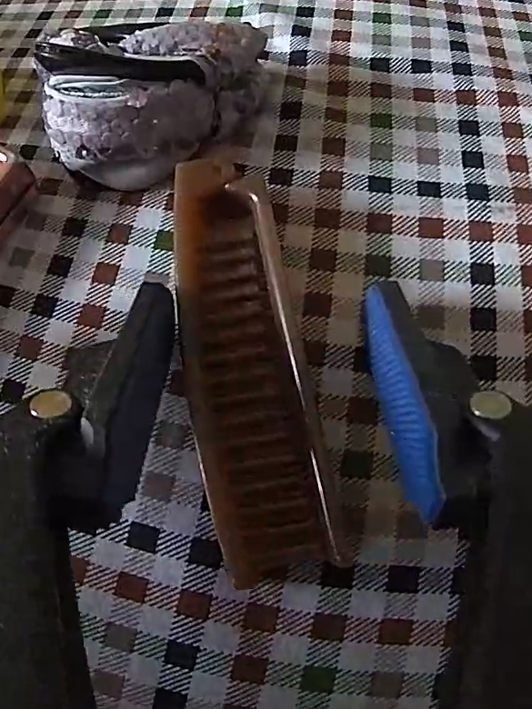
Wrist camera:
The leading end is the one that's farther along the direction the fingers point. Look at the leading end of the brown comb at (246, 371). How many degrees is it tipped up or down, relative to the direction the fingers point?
36 deg up
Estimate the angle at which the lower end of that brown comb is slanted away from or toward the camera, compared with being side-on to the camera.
20 deg toward
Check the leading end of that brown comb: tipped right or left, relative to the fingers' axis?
Left
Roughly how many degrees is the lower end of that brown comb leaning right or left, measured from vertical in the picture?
11 deg right
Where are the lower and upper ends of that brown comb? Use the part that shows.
(290, 580) and (209, 158)
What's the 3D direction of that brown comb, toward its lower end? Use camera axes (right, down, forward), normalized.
(0.19, 0.93, -0.31)
